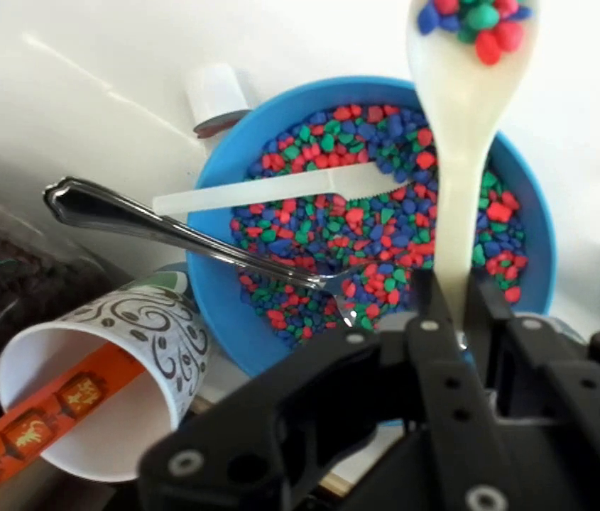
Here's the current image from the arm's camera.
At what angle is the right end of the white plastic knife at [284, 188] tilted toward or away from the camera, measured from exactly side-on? 10 deg away
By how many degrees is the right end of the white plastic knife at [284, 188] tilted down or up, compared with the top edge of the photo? 7 deg up
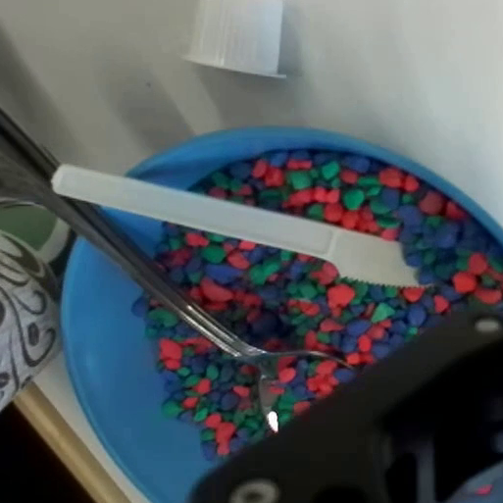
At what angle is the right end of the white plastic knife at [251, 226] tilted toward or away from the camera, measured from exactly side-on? 11 deg away
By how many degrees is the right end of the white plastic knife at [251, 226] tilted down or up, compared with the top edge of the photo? 15 deg down
